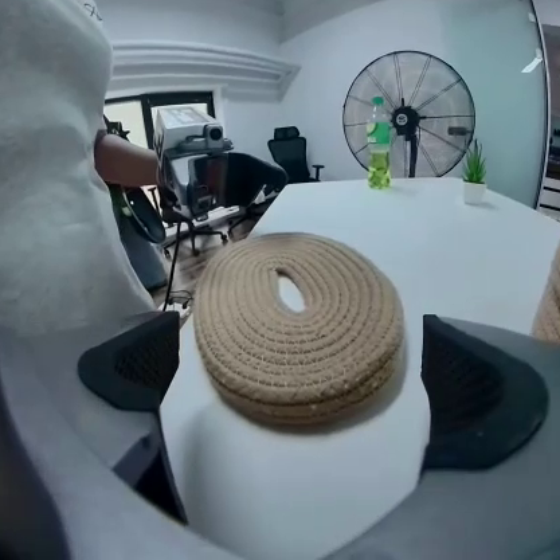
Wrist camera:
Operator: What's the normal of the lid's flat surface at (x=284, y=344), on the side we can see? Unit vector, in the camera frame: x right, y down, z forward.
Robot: (-0.16, -0.79, -0.60)
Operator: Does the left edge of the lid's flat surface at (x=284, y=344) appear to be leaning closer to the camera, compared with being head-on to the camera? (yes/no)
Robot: no
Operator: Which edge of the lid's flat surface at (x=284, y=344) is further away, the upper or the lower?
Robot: upper
